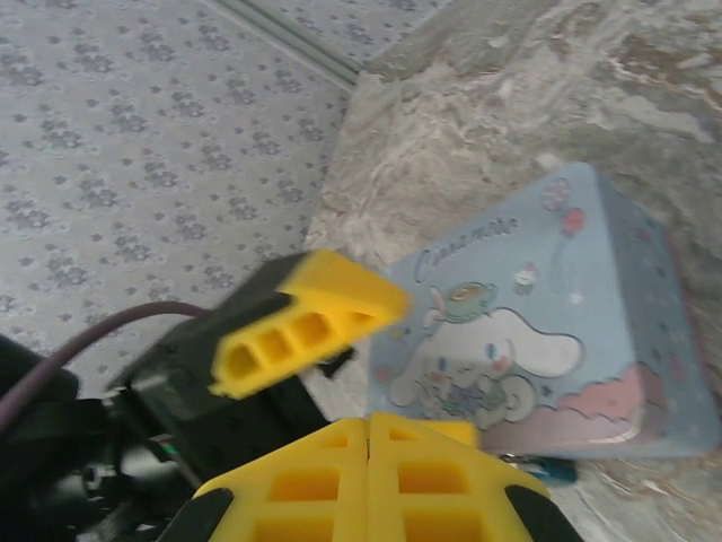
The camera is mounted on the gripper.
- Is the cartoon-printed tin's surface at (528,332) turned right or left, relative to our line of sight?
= Left
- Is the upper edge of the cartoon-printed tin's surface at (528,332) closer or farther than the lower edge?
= Farther
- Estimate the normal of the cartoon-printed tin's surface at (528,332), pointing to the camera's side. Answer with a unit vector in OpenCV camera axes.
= [-0.82, -0.30, -0.48]
